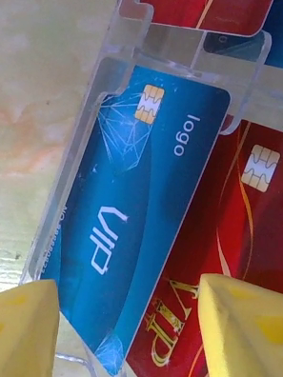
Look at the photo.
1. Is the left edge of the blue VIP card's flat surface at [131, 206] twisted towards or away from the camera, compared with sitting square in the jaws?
away
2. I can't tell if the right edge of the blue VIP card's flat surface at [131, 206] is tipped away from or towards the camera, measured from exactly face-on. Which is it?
towards
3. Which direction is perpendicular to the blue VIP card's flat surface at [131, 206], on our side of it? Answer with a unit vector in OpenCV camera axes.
[-0.62, -0.06, -0.78]
